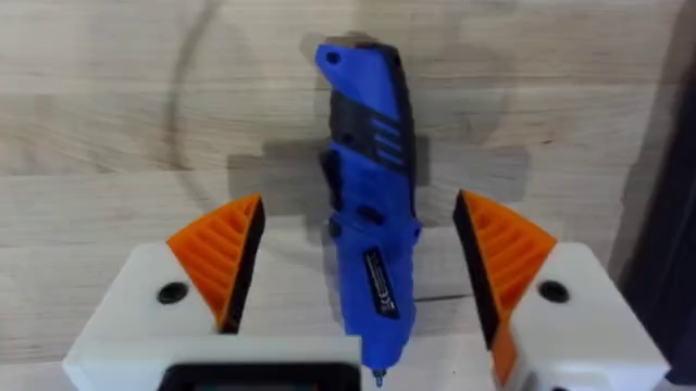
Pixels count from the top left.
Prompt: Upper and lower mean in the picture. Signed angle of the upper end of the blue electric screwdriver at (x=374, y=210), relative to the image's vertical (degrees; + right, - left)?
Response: -2

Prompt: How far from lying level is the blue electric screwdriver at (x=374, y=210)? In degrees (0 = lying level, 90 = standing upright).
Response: 4 degrees

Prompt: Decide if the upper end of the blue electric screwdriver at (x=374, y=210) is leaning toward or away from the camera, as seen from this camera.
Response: Toward

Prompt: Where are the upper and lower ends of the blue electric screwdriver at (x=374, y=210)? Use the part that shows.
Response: (x=370, y=41) and (x=379, y=386)

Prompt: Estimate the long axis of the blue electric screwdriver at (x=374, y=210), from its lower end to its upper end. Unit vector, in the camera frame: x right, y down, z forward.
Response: [-0.04, -0.96, -0.28]

